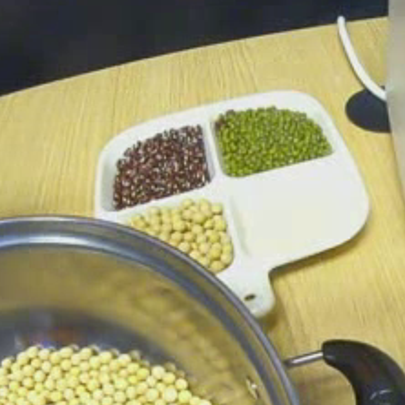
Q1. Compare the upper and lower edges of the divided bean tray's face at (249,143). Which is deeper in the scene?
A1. Upper

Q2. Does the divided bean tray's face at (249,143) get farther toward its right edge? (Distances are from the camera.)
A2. No

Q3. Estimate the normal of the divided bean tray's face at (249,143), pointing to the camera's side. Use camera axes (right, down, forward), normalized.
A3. x=-0.27, y=-0.70, z=-0.66

